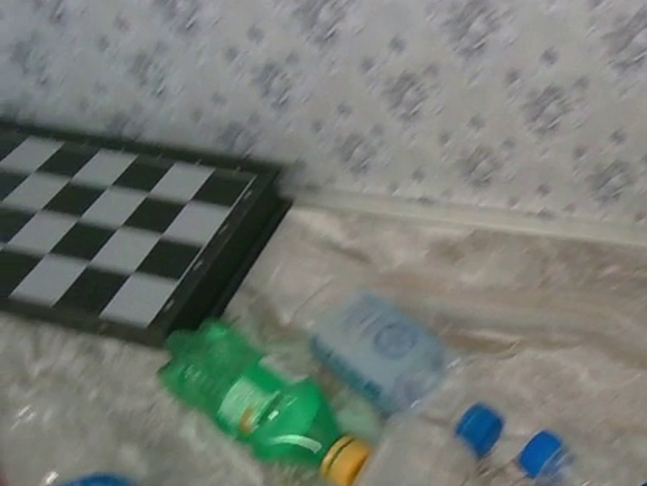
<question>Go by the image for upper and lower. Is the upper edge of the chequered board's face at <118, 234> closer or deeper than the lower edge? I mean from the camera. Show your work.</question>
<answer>Normal (right, down, forward): x=-0.24, y=-0.66, z=-0.71
Result: Deeper</answer>
